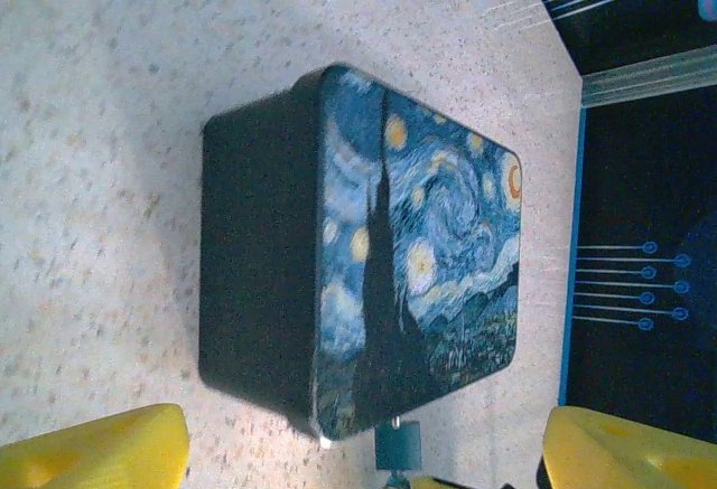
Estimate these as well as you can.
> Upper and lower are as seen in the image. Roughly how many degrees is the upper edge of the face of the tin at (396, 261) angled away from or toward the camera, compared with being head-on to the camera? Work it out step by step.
Normal (right, down, forward): x=0.76, y=0.00, z=-0.65
Result: 3° toward
